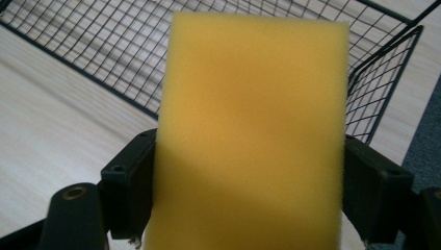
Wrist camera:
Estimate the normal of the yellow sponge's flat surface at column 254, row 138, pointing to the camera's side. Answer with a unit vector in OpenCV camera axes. (-0.05, -0.07, -1.00)
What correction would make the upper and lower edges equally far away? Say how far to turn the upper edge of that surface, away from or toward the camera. Turn it toward the camera by 1 degree.
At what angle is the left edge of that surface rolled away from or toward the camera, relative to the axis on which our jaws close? Away from the camera by 3 degrees.
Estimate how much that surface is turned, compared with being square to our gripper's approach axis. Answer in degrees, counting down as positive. -22
